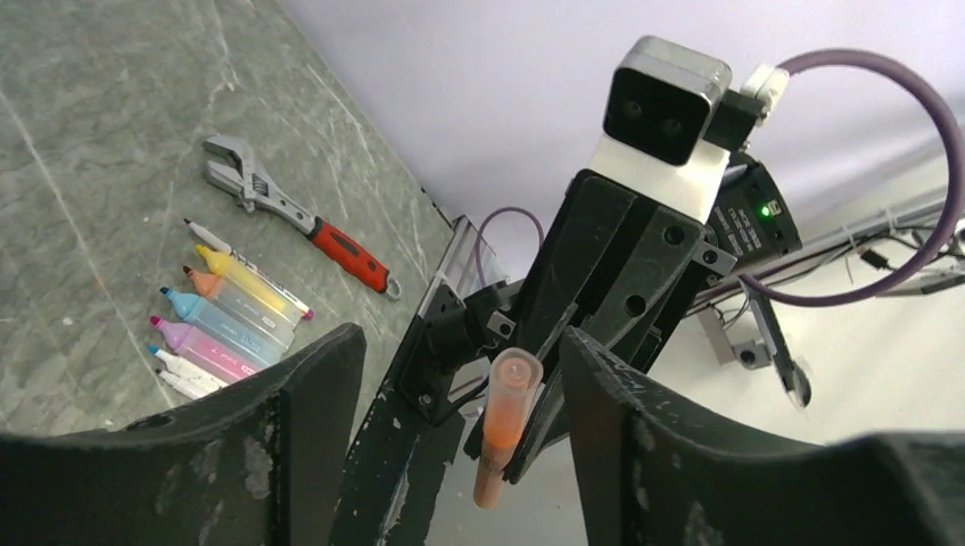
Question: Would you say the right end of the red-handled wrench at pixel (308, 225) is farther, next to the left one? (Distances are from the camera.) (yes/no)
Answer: Yes.

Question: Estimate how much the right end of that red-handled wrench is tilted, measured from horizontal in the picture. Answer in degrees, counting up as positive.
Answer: -36

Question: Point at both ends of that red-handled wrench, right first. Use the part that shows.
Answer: (402, 293) and (200, 147)

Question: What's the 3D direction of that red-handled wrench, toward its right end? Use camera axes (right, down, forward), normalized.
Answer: x=0.60, y=0.53, z=0.61

